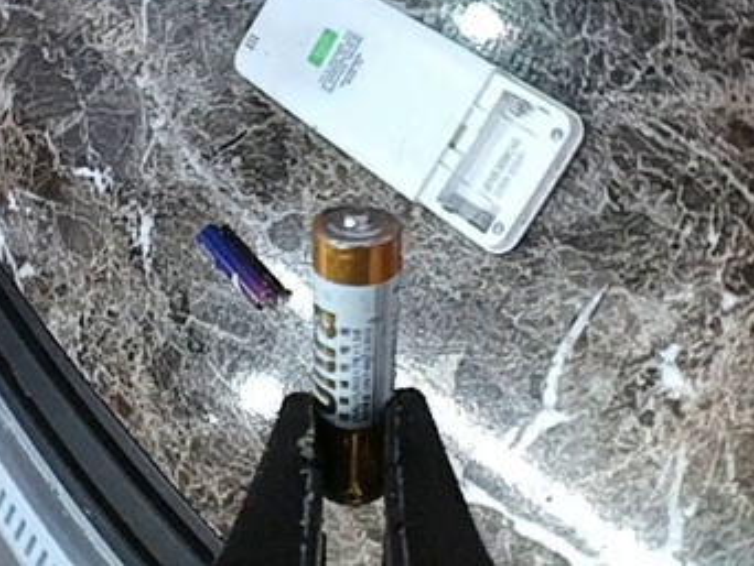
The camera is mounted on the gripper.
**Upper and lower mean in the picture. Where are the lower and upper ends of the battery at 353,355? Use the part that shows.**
345,503 and 361,207

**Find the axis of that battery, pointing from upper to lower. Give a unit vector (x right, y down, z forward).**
[-0.05, 0.88, 0.47]

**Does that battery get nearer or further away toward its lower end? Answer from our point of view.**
further away

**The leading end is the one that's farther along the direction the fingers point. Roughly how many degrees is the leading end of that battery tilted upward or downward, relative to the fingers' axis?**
74 degrees upward

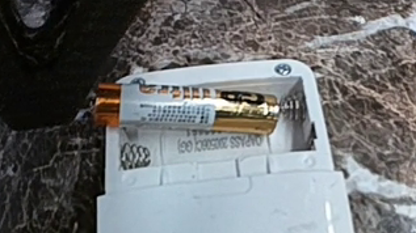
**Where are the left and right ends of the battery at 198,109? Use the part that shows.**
94,105 and 302,119

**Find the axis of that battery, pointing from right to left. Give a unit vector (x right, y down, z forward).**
[-0.98, -0.08, -0.19]

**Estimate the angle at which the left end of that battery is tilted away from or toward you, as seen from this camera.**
10 degrees toward me

